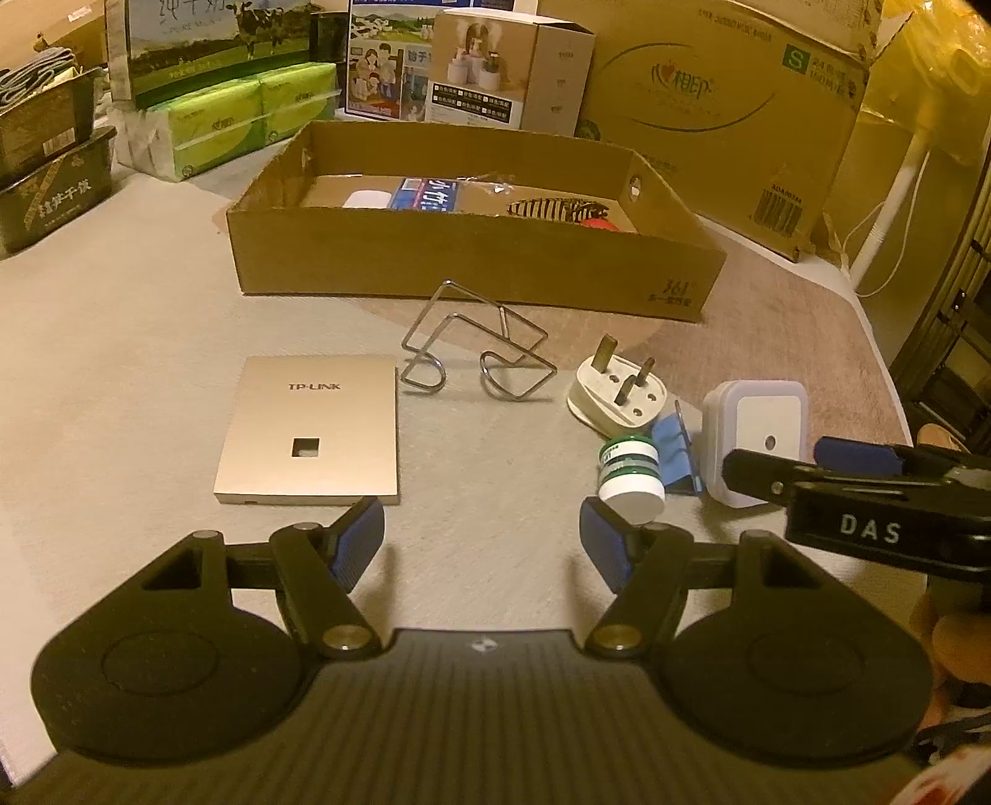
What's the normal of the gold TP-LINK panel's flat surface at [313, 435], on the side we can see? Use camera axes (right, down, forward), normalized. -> [0.15, -0.64, -0.75]
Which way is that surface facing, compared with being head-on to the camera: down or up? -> Up.
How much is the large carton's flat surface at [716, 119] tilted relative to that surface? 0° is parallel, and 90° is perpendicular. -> 90°.
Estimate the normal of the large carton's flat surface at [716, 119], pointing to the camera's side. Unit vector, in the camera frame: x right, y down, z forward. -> [-0.49, 0.62, -0.61]
